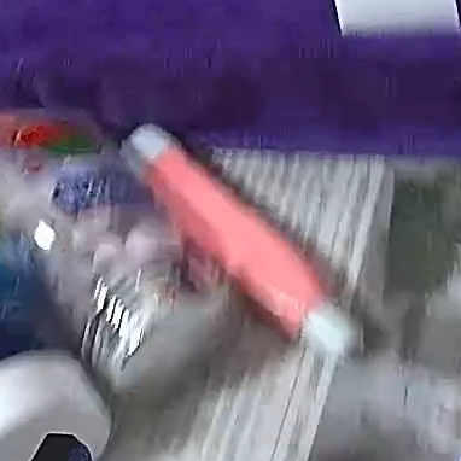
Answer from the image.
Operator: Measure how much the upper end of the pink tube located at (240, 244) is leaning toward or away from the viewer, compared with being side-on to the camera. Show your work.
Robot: Ends: upper (131, 133); lower (349, 354)
Axis, lower to upper (right, down, forward): [-0.60, -0.60, 0.53]
Result: away from the viewer by 32 deg
